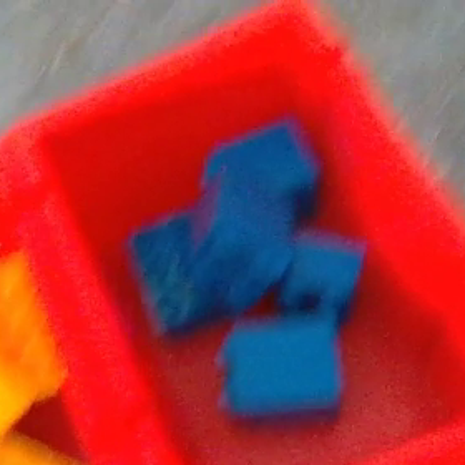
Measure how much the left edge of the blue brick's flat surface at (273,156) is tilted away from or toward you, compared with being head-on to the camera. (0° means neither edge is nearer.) away by 4 degrees
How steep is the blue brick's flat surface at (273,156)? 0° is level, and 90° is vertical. 5 degrees
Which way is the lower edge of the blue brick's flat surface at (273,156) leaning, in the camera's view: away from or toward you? toward
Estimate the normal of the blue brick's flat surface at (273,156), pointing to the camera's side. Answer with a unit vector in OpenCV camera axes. (-0.12, -0.45, -0.89)
